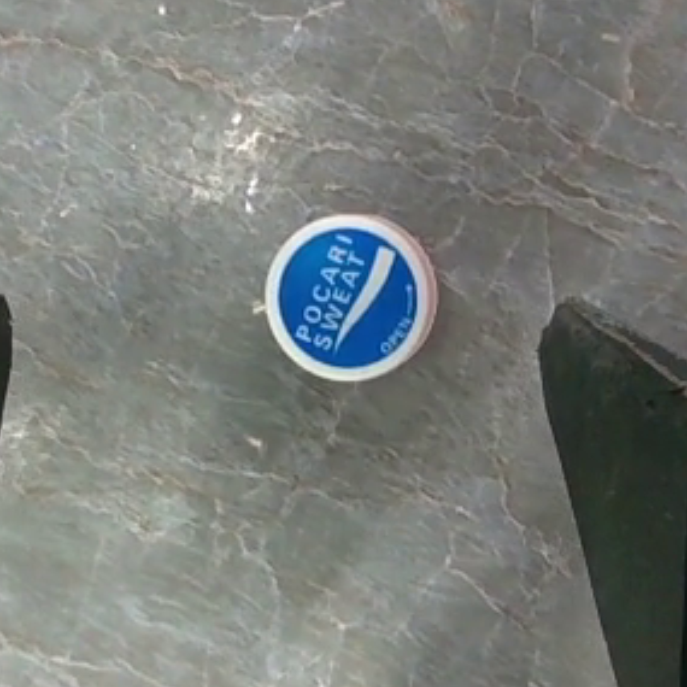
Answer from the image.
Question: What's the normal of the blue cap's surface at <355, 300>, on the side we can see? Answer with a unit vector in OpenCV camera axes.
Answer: x=-0.12, y=0.08, z=-0.99

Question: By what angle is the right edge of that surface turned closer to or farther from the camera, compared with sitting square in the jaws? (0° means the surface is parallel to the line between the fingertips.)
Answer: Closer by 11°

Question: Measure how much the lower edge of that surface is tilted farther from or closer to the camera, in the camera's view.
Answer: Farther by 2°

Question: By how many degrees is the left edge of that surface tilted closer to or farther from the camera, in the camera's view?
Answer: Farther by 6°

